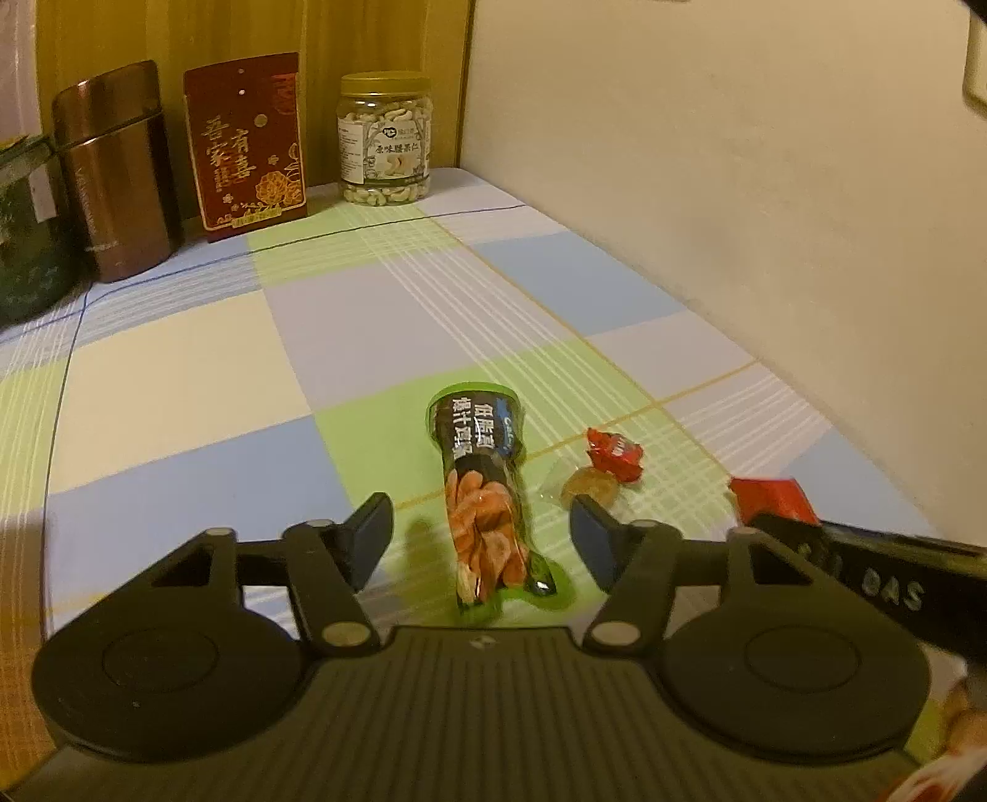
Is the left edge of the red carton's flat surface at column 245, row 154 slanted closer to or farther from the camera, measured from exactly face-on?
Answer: Closer
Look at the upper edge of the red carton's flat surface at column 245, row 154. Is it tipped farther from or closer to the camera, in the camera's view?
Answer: Closer
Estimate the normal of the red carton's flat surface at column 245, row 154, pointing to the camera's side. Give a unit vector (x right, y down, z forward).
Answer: [0.58, 0.60, -0.55]
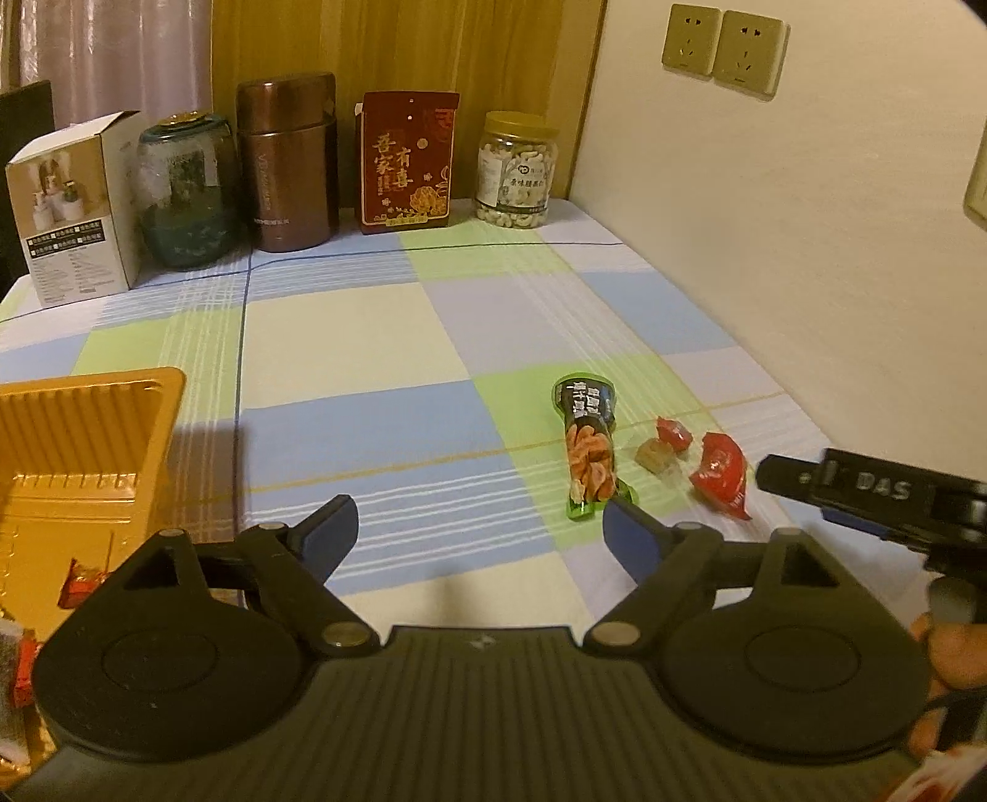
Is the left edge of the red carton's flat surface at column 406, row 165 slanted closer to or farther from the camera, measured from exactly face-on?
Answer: Closer
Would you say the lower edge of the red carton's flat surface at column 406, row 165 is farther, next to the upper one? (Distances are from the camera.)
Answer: Yes
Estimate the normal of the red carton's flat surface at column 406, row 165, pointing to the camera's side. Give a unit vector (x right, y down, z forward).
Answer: [0.41, 0.67, -0.63]
